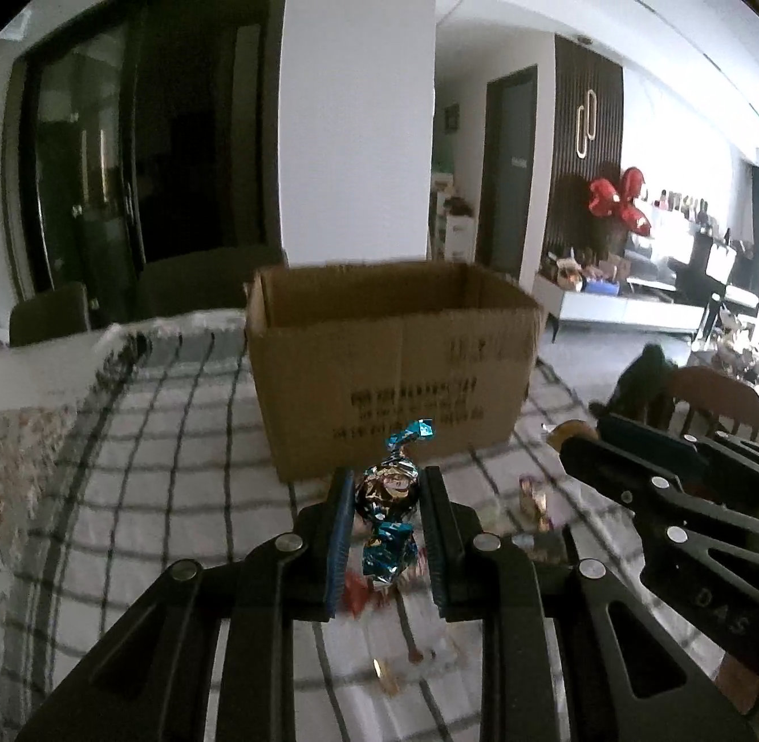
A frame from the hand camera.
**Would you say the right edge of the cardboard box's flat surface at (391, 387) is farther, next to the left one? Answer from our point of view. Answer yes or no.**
Yes

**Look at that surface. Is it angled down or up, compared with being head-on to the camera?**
Down

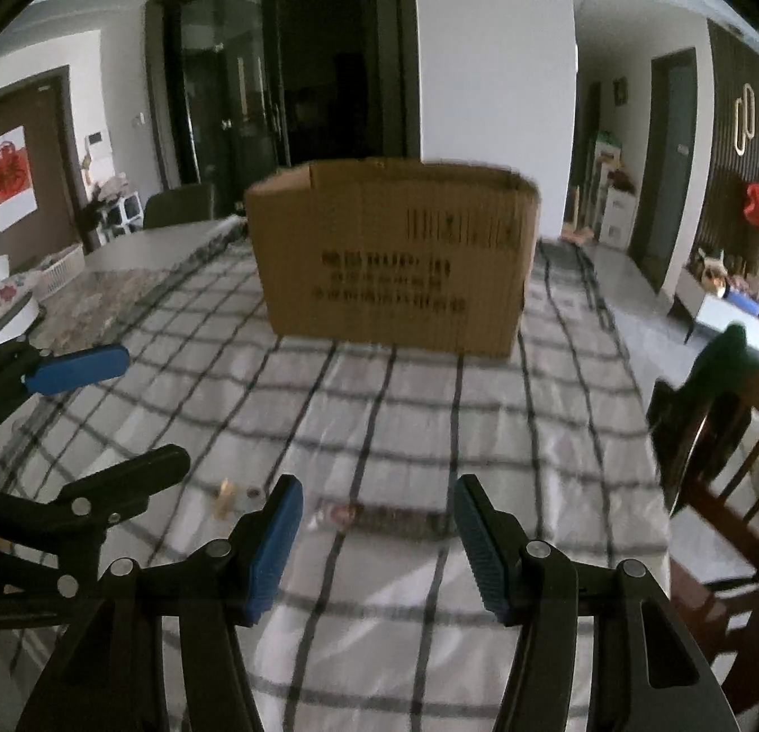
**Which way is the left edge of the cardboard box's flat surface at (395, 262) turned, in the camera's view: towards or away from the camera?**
Away from the camera

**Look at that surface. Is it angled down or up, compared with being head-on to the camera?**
Down

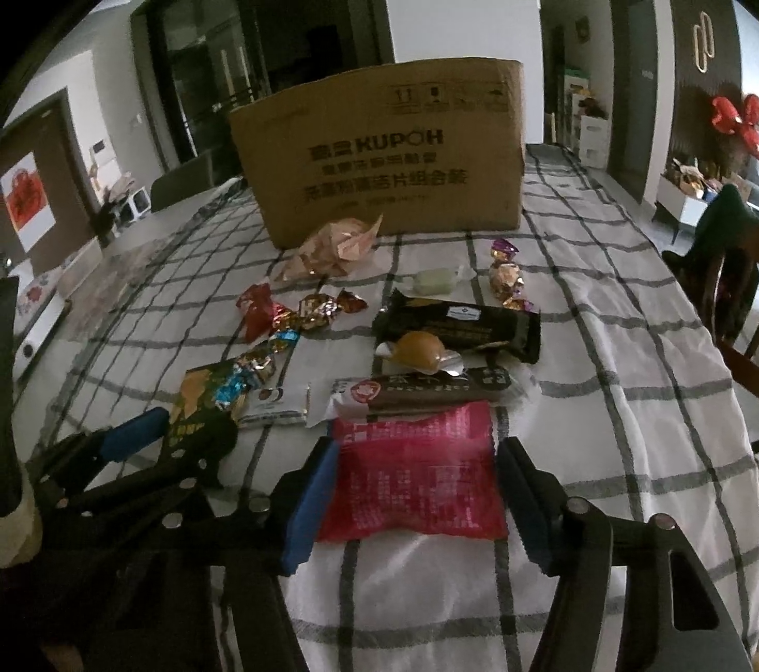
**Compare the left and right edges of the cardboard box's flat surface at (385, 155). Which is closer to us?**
The right edge

